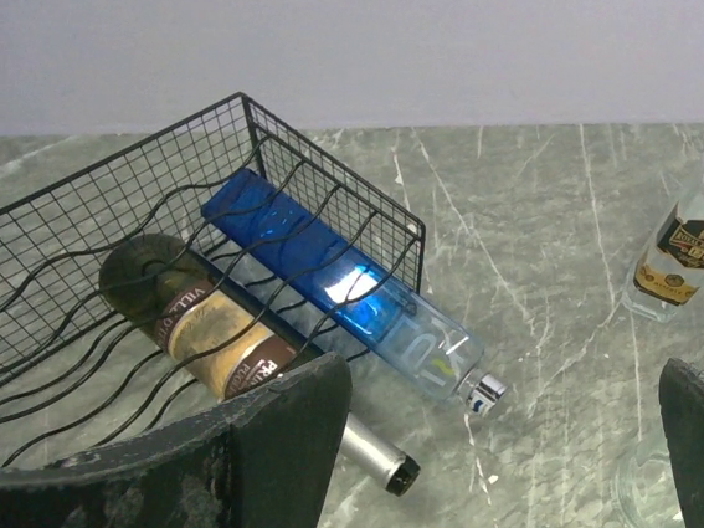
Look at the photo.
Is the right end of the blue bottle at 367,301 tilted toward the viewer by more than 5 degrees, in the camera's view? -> yes
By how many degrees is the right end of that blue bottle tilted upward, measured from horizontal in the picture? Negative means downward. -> -39
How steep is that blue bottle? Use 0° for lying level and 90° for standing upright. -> 0 degrees
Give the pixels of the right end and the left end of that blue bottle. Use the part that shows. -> 495,403 and 222,184
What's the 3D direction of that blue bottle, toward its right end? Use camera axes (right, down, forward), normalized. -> (0.70, 0.57, -0.43)
